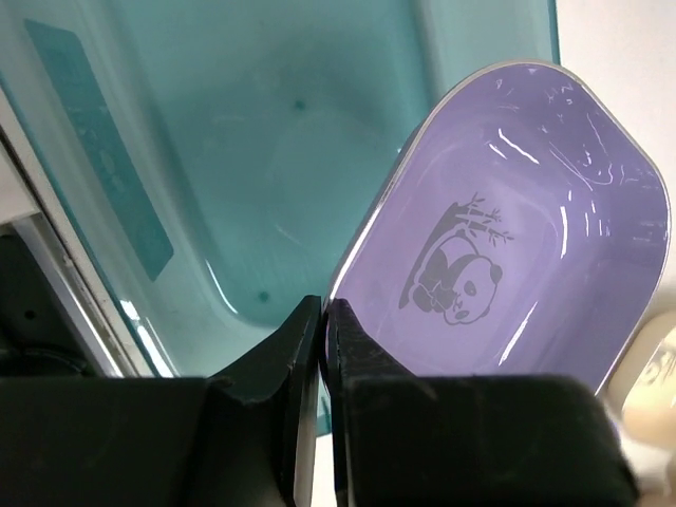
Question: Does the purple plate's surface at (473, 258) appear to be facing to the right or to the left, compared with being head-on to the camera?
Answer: right

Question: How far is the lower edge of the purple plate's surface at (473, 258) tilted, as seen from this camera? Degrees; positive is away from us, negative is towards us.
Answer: 10

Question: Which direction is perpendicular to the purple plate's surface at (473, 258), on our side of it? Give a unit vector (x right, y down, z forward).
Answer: x=0.28, y=0.13, z=-0.95

